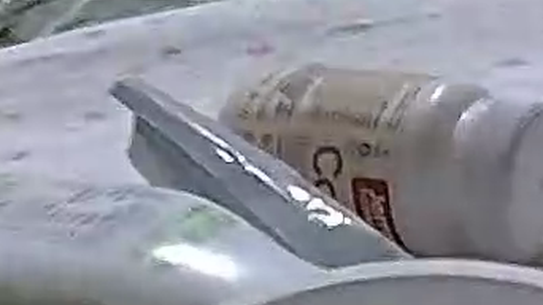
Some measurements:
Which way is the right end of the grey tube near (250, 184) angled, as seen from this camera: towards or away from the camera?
towards

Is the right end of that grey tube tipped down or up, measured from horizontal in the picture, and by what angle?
down by 31 degrees

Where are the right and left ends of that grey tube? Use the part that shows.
(393, 274) and (104, 100)

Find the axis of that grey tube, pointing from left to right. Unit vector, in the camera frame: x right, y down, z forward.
(0.61, 0.36, -0.70)

